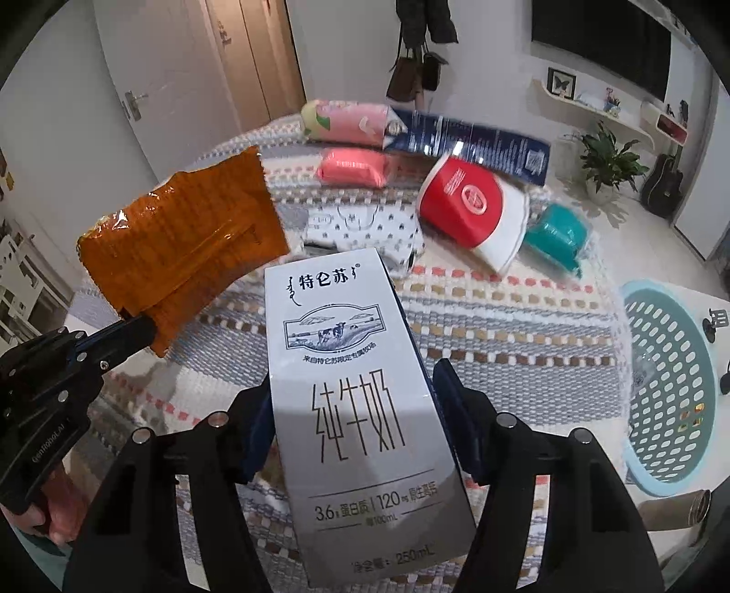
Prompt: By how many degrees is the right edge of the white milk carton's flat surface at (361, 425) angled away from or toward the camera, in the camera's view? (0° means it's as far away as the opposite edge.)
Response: Toward the camera by 3°.

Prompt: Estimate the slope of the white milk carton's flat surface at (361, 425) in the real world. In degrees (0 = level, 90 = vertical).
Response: 5°.

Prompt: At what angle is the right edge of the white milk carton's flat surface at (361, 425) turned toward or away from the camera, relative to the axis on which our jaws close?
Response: Toward the camera by 3°.

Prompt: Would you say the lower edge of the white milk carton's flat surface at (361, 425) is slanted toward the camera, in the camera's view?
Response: Yes.

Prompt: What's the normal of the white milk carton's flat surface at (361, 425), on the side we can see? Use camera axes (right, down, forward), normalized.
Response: x=-0.04, y=-0.59, z=-0.81

